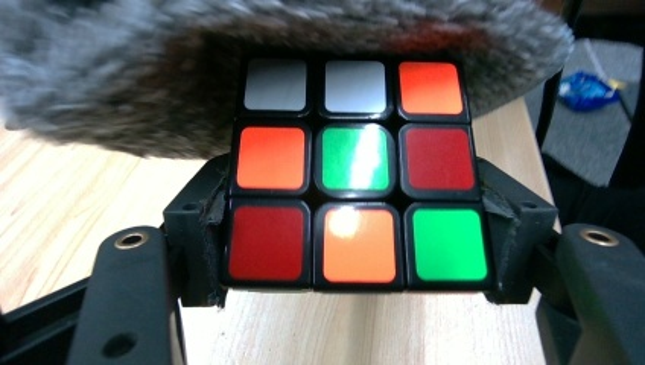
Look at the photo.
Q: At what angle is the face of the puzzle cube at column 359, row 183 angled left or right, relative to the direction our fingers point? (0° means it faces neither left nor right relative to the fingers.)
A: 0 degrees
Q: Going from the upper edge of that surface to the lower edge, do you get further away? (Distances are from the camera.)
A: No
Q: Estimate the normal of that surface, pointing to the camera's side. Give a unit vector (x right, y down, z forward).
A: [0.00, -0.28, -0.96]
